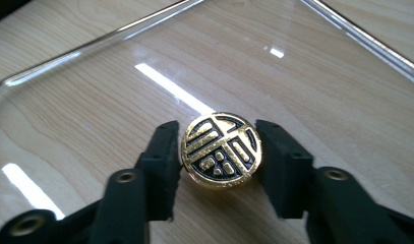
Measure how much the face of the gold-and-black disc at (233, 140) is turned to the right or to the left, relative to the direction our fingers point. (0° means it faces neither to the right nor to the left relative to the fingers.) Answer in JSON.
{"direction": "left", "degrees": 3}
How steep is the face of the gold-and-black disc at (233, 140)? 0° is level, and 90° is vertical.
5°
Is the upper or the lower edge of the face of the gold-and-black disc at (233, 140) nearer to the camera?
the lower edge
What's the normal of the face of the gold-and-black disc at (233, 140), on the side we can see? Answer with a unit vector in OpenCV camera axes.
[0.01, -0.46, -0.89]
